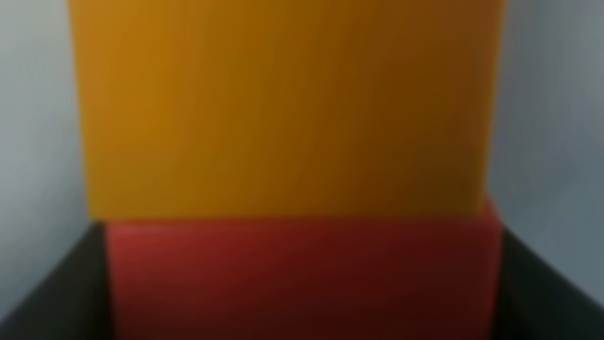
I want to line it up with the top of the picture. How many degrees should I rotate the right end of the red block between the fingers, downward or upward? 0°.
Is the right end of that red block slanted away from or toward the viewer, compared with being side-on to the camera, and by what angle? Away from the viewer by 3°.
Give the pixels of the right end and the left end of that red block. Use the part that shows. (506,281) and (104,278)
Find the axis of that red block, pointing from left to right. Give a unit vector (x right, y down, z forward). [1.00, 0.00, 0.06]
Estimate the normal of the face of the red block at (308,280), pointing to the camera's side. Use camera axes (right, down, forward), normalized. [0.05, 0.58, -0.82]
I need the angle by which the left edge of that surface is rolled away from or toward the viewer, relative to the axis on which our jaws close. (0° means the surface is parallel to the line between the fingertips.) Away from the viewer by 2°.
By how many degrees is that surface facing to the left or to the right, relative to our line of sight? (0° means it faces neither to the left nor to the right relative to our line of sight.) To the right by 4°.
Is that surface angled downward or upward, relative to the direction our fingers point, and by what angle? Downward by 3°.
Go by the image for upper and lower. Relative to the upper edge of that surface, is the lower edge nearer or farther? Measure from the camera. Farther.
